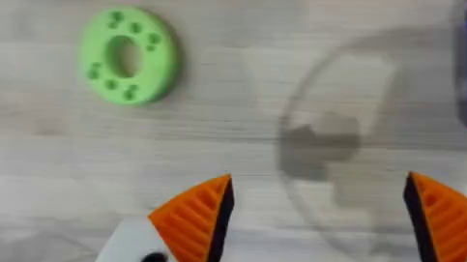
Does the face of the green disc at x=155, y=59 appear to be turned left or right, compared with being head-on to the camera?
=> left
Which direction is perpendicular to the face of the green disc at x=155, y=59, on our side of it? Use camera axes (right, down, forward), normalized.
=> x=-0.31, y=0.12, z=-0.94
